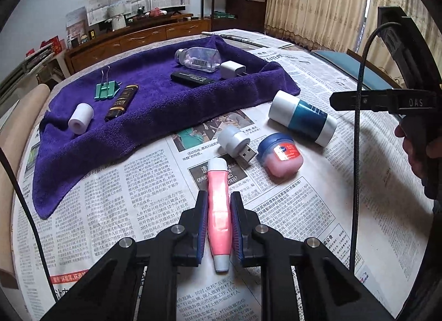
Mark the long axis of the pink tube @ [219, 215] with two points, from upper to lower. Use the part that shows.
[218, 157] and [221, 273]

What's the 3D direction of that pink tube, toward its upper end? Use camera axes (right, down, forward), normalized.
(-0.03, -0.85, 0.53)

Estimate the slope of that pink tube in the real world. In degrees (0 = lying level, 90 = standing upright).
3 degrees

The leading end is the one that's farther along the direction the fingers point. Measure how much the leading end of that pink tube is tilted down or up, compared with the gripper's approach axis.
up by 41 degrees

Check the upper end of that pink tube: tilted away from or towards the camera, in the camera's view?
away

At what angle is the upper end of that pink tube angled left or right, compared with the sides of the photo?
left by 2 degrees

